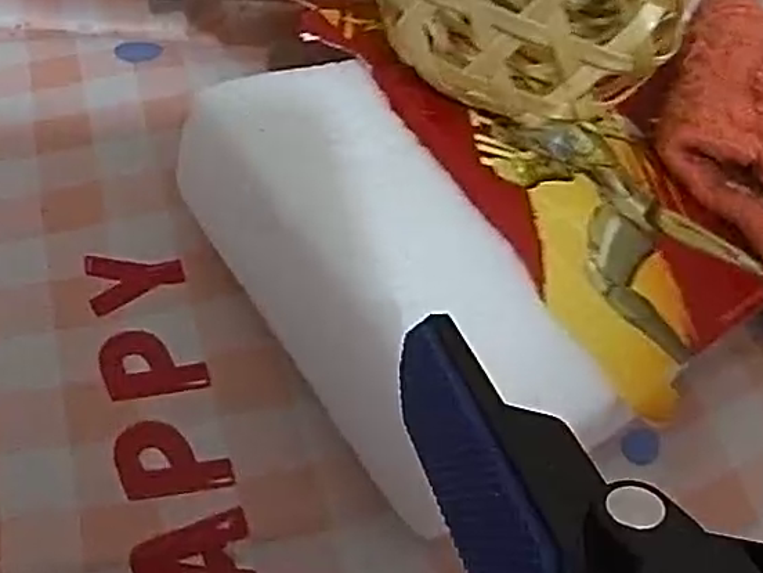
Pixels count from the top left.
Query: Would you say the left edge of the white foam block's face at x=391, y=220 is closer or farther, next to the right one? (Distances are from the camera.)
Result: closer
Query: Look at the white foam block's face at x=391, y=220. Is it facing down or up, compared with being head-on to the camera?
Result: up
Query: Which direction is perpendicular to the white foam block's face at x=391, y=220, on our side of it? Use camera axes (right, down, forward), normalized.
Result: [0.22, -0.62, -0.75]
